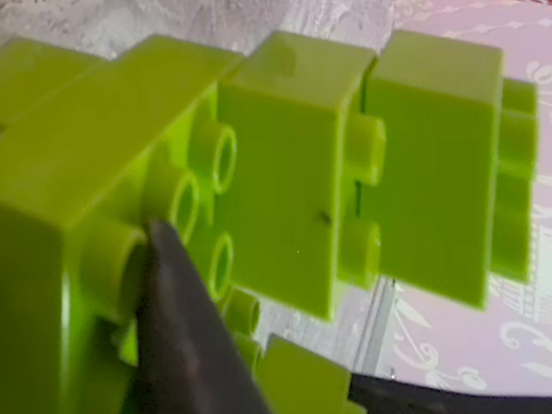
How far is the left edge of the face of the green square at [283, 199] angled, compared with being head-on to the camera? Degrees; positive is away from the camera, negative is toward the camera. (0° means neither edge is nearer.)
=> 3
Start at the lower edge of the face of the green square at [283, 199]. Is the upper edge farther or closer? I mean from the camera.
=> Closer
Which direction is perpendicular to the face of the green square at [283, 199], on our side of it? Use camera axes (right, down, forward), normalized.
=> [-0.06, 0.52, -0.85]
